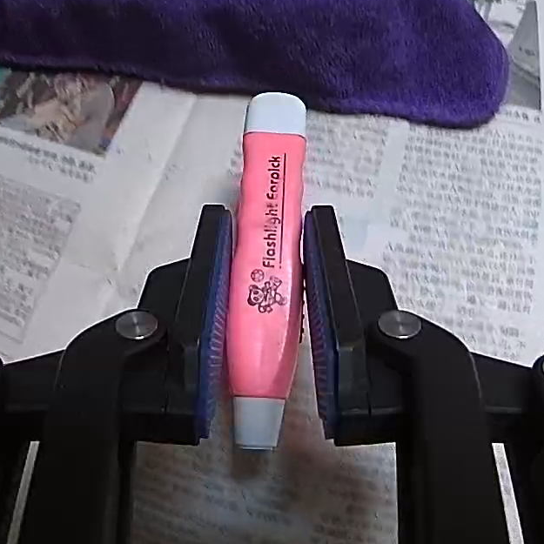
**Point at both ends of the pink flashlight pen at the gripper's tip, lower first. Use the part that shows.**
(255, 449) and (278, 93)

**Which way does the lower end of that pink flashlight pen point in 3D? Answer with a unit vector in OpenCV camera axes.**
(-0.06, 0.96, -0.26)

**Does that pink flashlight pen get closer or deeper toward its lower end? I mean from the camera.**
Closer

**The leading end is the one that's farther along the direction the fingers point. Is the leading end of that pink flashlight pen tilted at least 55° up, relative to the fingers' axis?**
No

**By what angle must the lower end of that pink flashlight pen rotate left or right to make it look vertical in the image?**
Turn it 4° right

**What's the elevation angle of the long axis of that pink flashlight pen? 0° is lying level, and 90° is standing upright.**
2°

